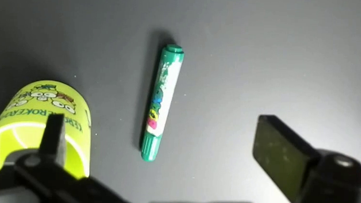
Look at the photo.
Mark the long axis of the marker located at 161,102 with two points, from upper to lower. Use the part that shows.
175,44 and 146,160
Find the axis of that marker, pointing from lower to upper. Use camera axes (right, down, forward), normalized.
[0.25, -0.90, -0.36]
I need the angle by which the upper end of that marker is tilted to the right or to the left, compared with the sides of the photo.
14 deg right
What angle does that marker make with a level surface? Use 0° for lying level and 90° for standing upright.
2 deg
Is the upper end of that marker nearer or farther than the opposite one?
Nearer
